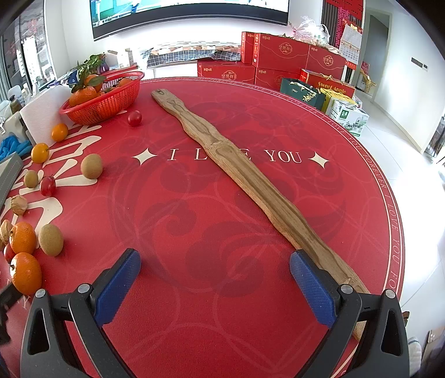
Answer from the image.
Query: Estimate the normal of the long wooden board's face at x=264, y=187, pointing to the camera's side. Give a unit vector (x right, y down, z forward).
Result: [0.02, -0.63, -0.78]
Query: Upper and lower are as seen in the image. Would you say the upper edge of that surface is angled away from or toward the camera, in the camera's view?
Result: Away from the camera
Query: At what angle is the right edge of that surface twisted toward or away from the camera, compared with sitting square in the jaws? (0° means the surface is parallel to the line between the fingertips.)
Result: 1° toward the camera
